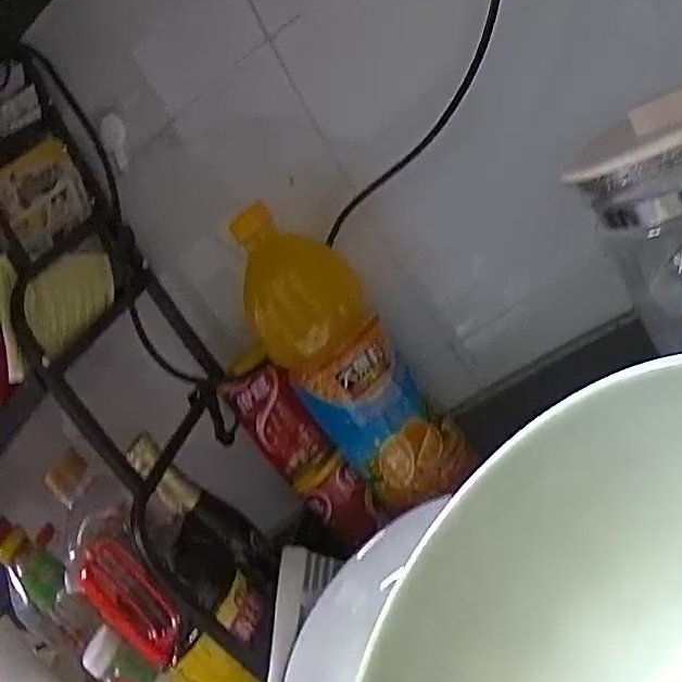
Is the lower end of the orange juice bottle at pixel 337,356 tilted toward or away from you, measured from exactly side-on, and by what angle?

7° away

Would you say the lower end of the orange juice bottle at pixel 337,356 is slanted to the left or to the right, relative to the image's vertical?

right

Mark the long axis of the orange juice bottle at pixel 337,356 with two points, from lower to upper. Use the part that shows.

440,501 and 245,207

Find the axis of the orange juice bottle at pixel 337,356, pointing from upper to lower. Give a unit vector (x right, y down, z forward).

[0.59, 0.80, 0.10]

